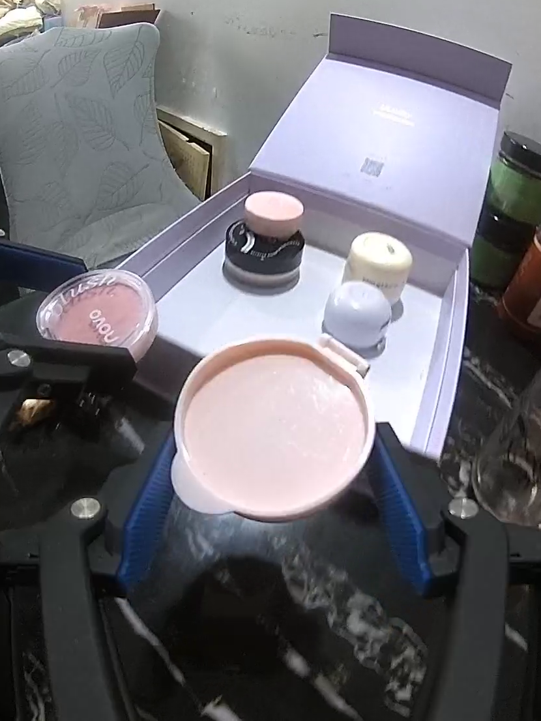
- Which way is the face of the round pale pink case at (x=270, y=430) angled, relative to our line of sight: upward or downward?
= Up
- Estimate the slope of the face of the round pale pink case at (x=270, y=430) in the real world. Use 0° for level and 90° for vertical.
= 10 deg
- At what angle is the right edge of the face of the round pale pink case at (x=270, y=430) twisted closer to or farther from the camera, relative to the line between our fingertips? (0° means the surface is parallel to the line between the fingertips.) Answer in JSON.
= {"direction": "closer", "degrees": 3}
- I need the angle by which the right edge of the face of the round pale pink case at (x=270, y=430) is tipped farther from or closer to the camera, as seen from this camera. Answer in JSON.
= {"direction": "closer", "degrees": 3}
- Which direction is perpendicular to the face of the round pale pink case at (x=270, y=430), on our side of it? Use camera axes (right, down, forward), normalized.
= (-0.05, -0.57, -0.82)
